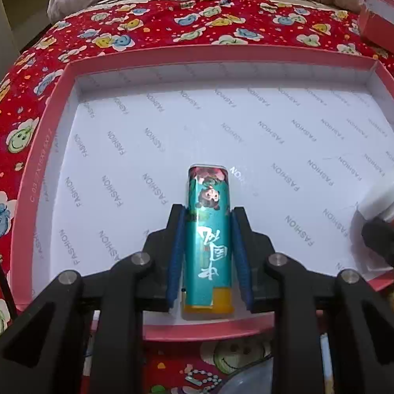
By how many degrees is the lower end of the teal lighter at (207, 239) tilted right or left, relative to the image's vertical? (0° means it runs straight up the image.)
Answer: 1 deg left
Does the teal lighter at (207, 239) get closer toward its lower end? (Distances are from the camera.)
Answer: yep
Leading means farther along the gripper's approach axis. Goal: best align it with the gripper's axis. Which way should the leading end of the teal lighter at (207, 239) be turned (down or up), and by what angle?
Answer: turn it 43 deg down
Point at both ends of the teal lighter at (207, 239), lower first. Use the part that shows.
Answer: (206, 313) and (208, 165)
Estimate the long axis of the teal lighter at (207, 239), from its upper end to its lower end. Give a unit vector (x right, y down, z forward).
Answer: x=-0.03, y=0.93, z=-0.36
